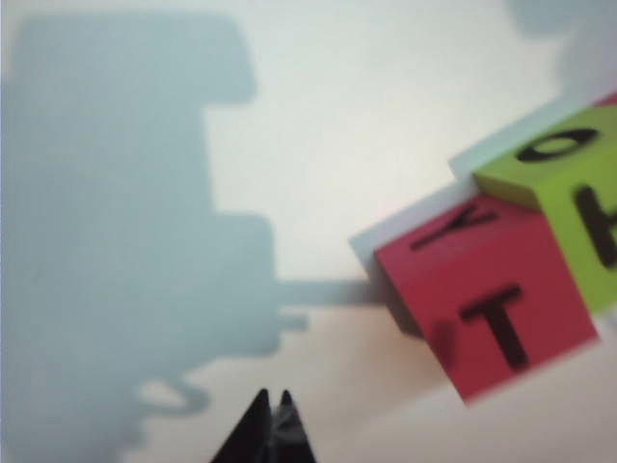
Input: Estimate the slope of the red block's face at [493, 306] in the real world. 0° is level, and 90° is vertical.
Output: 3°
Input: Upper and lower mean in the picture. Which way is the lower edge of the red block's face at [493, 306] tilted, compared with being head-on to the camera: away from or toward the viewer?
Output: away
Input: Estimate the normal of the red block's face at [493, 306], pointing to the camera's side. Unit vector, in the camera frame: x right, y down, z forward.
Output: (-0.02, 0.24, -0.97)
